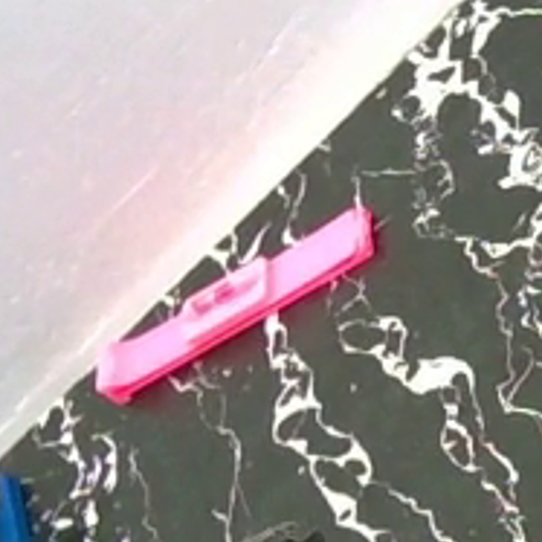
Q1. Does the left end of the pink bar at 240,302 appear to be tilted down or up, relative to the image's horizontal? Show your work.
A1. Ends: left 98,390; right 374,220
Result: Down

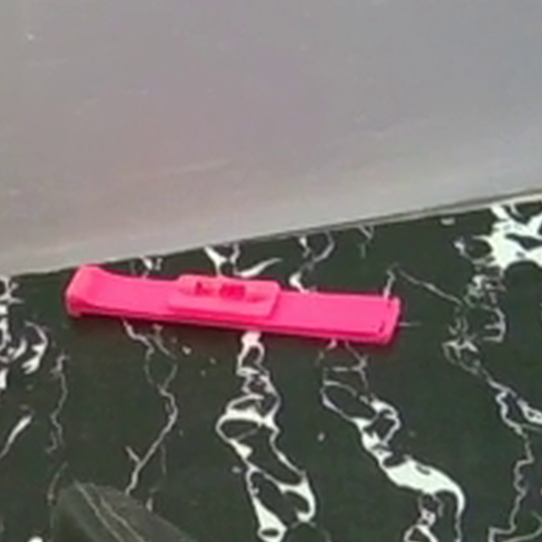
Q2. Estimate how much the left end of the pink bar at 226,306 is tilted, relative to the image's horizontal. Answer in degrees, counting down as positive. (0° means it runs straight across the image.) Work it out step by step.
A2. Ends: left 65,289; right 401,323
Result: -6

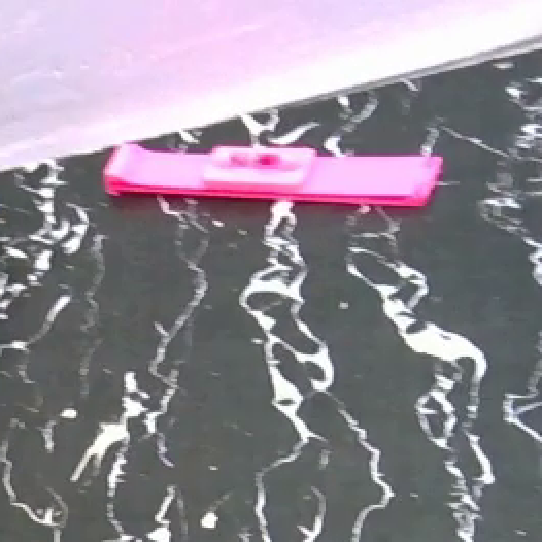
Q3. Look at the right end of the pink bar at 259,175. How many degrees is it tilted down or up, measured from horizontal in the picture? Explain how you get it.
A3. Ends: right 436,182; left 104,169
Result: Down by 2°

